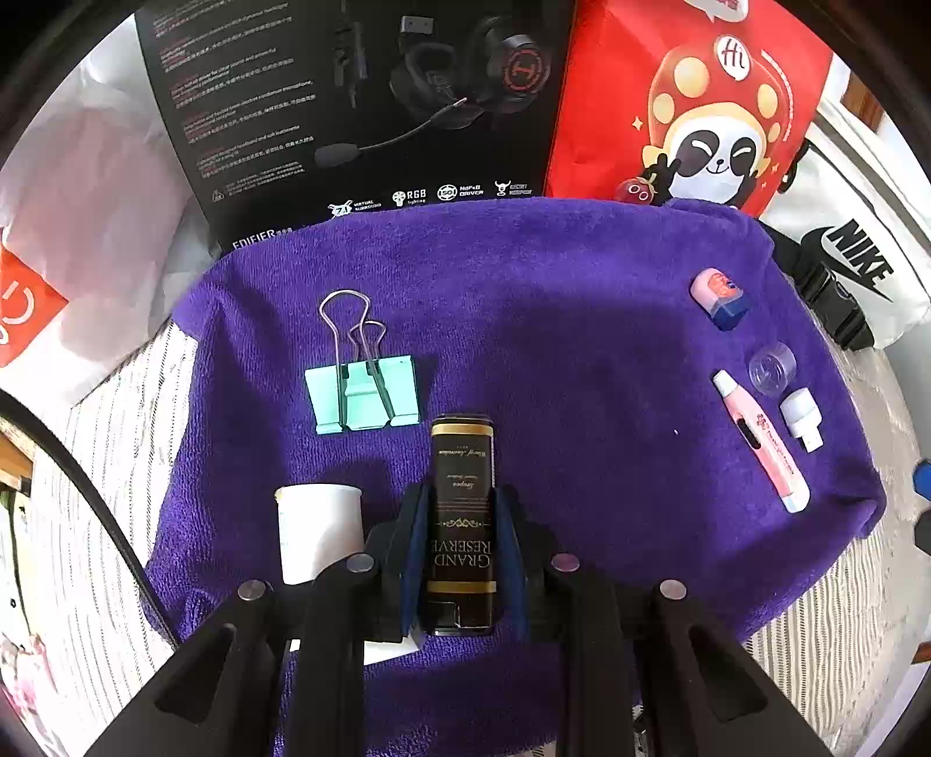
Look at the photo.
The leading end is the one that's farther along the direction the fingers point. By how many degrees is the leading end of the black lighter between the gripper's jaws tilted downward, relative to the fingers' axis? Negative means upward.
-51
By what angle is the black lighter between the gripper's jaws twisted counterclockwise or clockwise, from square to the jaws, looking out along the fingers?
clockwise by 1 deg
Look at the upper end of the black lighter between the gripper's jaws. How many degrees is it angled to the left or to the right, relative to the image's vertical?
to the right by 1 deg
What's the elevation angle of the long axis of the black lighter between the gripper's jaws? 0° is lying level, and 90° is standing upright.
1 deg
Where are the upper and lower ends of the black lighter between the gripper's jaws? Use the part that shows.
(462, 414) and (459, 635)
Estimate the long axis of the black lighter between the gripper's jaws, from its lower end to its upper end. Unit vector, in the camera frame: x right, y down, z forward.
x=0.01, y=-0.88, z=0.47
